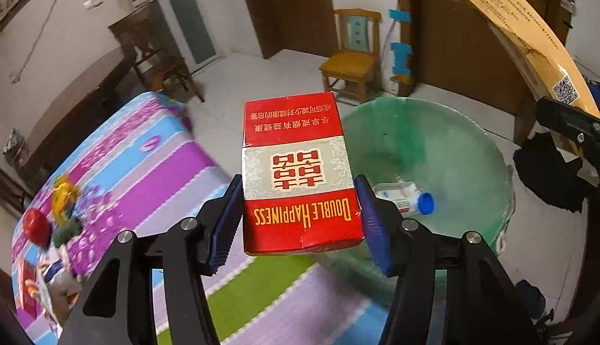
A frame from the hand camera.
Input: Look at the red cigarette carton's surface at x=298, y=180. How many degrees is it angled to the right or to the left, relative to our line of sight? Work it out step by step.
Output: Normal (right, down, forward): [-0.06, -0.36, -0.93]
Result: to the left by 4°
